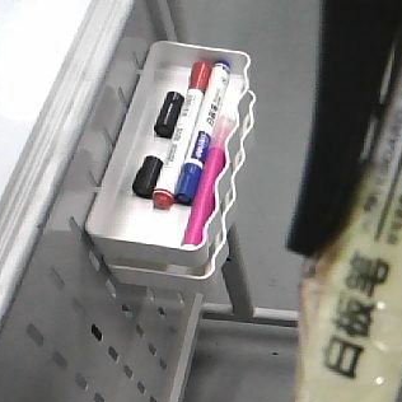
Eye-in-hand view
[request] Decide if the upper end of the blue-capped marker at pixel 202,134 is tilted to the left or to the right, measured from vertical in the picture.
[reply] Right.
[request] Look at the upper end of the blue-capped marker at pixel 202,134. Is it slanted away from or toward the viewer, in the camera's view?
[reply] Away.
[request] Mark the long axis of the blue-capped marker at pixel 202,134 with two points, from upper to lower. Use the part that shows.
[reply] 225,61 and 181,203
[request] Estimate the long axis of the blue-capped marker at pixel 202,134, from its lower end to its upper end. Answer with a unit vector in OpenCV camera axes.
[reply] x=0.23, y=-0.77, z=0.59
